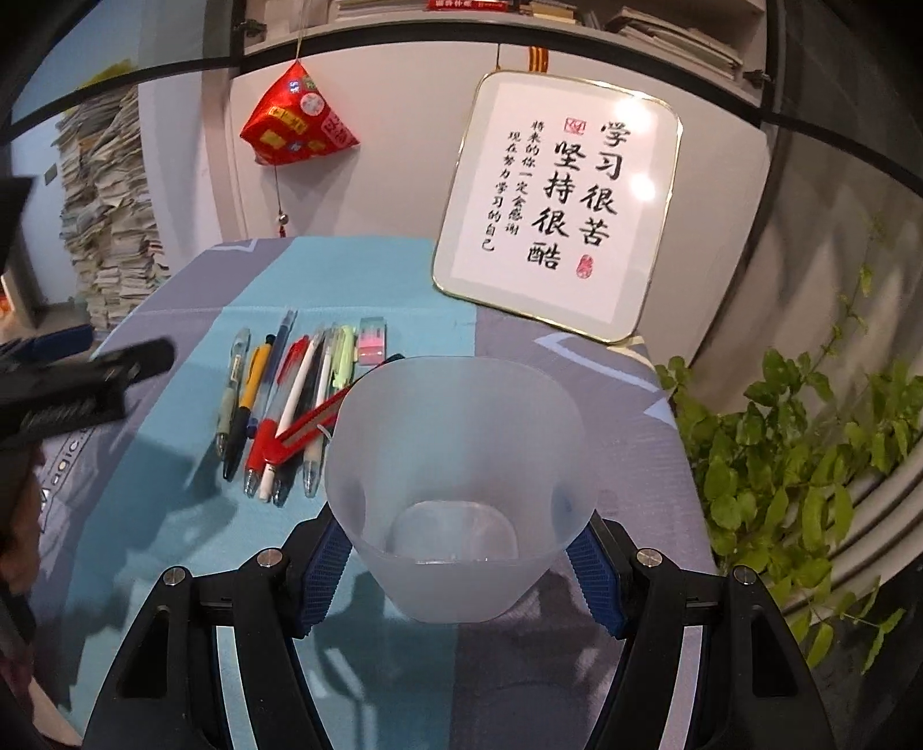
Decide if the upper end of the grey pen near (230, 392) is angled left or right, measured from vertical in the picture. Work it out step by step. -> Ends: upper (246, 328); lower (219, 457)
Result: right
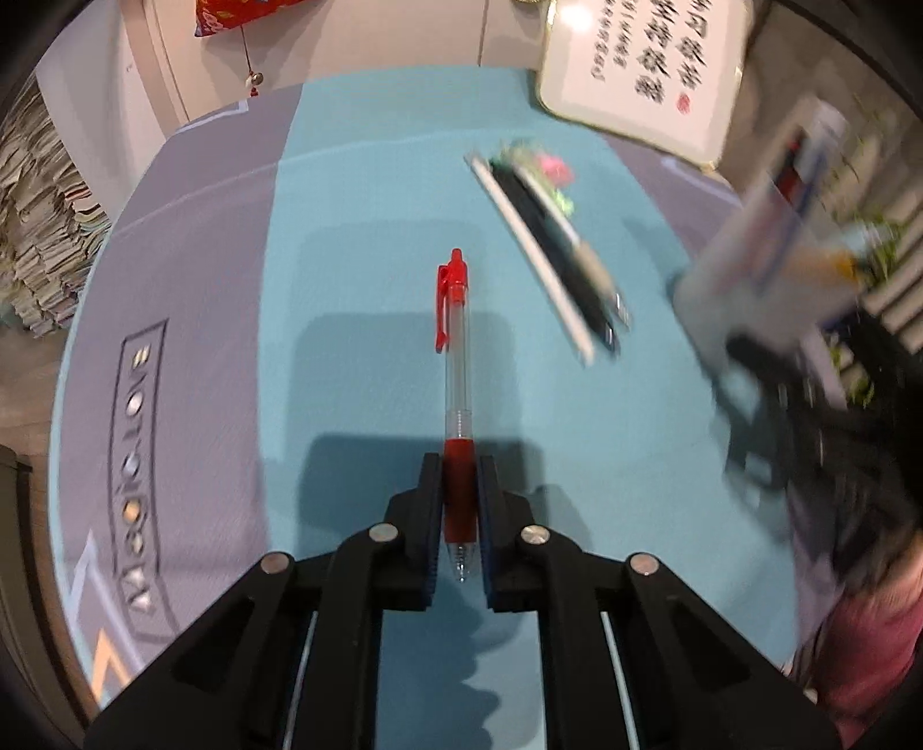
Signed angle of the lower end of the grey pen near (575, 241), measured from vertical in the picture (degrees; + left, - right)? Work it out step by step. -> Ends: lower (630, 326); upper (513, 162)
Result: -35
